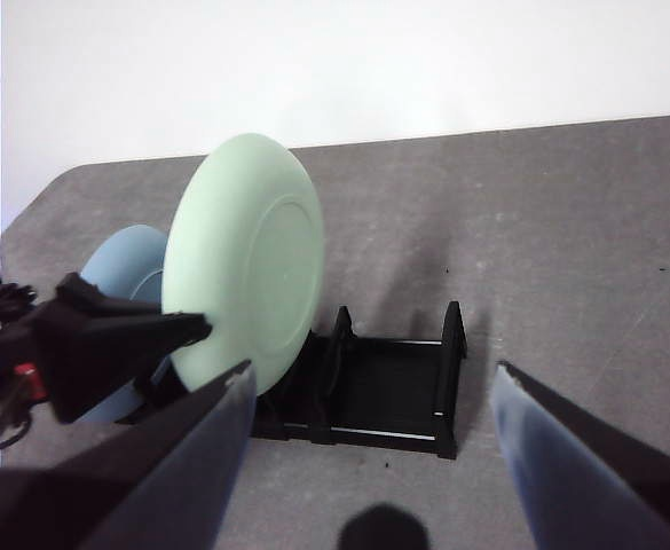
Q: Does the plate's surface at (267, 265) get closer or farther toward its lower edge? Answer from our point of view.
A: farther
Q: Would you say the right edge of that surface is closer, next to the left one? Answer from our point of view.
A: no
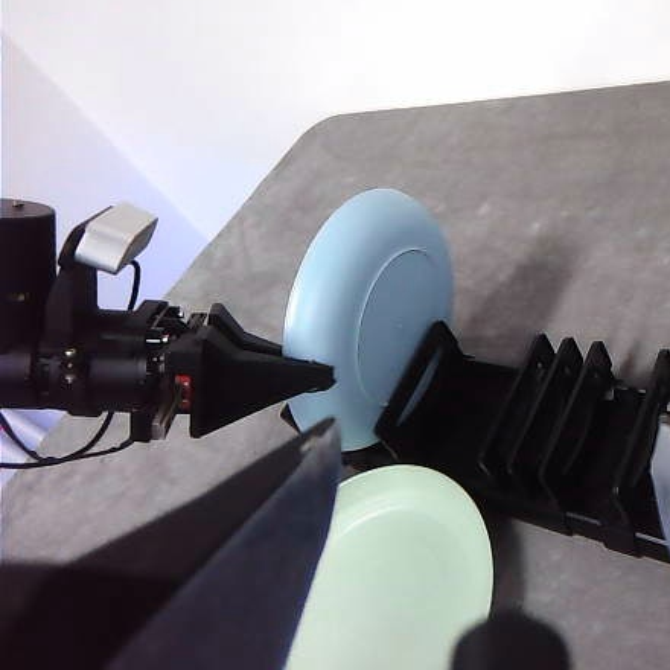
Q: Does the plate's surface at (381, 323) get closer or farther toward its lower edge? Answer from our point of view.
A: farther
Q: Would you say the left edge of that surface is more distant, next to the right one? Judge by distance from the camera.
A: no
